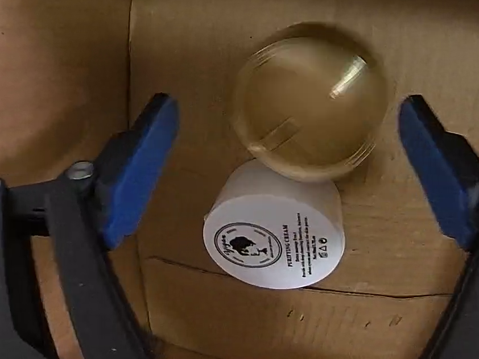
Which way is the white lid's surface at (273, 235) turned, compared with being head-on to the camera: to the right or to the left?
To the left.
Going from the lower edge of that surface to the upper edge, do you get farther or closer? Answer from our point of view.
Closer.
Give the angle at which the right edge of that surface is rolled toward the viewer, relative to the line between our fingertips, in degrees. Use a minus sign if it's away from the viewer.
7
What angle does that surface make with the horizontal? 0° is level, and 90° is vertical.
4°.
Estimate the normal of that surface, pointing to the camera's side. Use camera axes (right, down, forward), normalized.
[-0.24, 0.51, -0.82]
